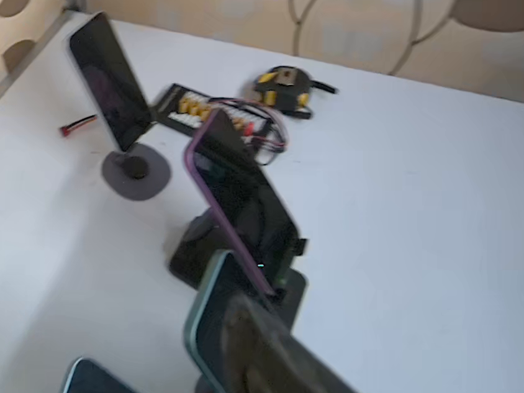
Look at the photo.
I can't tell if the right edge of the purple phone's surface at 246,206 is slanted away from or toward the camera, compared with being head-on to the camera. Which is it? away
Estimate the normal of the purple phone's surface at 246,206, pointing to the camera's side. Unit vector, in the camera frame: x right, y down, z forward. [0.86, -0.03, -0.51]
